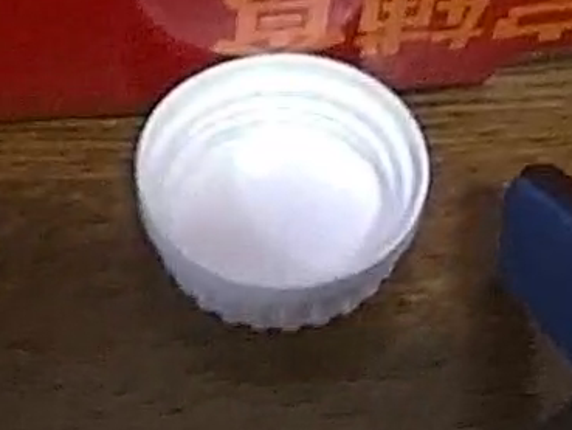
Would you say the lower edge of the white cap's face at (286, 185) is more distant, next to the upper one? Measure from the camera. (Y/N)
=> N
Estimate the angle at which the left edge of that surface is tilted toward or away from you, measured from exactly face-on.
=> 1° toward
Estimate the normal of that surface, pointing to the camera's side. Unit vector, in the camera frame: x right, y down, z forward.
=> (0.02, -0.51, -0.86)
